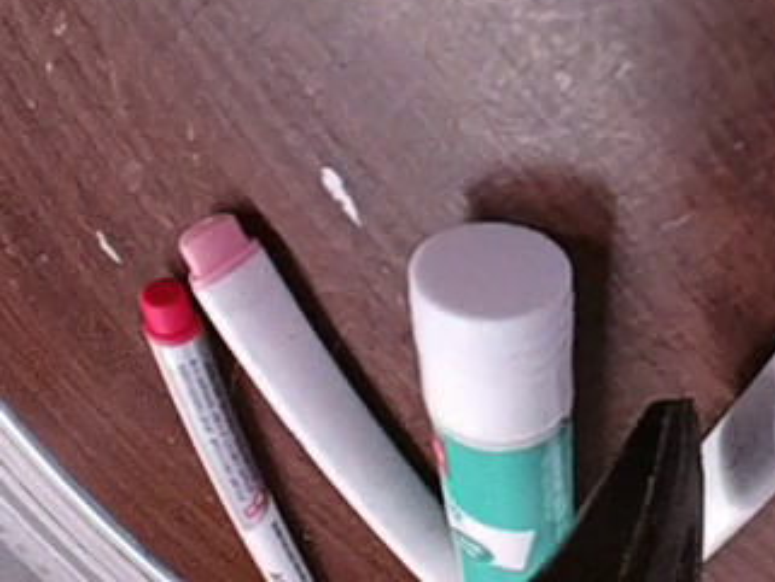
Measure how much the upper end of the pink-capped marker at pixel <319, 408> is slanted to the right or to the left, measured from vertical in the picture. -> To the left by 37°
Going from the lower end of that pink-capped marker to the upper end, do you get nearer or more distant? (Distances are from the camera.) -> Nearer
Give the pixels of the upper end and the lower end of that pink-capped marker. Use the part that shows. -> <197, 224> and <461, 577>
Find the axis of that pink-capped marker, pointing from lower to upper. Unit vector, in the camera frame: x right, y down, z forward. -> (-0.48, -0.79, -0.38)
